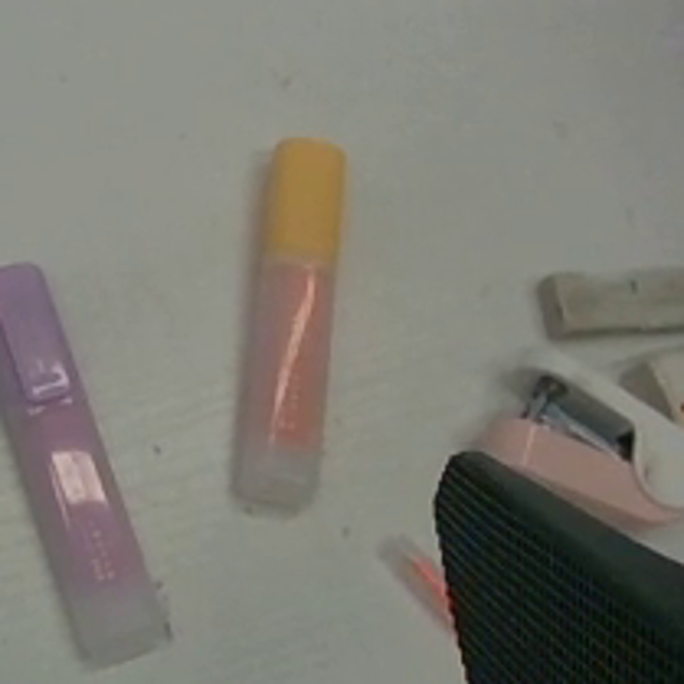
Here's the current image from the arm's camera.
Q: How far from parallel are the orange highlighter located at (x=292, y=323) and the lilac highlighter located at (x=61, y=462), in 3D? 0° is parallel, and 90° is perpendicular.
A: 27°.
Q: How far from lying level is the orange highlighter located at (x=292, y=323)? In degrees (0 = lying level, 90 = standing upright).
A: 3°.
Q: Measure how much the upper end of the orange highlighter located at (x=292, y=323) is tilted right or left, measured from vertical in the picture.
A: Right by 6°.
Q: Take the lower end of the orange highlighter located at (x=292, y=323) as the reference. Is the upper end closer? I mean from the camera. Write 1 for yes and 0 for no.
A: 0
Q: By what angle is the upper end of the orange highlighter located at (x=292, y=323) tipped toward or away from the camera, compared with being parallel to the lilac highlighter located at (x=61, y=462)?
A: Away by 10°.
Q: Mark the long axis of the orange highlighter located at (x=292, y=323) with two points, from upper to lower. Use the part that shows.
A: (x=310, y=139) and (x=273, y=506)
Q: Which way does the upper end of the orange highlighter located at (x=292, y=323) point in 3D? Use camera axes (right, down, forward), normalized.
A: (0.08, -0.94, 0.33)
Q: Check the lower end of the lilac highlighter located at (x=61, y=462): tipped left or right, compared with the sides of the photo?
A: Right.
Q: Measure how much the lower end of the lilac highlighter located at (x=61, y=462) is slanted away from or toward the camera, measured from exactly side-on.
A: Toward by 8°.
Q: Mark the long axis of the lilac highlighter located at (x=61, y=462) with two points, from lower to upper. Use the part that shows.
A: (x=125, y=660) and (x=0, y=269)
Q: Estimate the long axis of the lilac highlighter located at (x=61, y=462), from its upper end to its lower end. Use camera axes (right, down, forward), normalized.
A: (0.34, 0.93, -0.15)
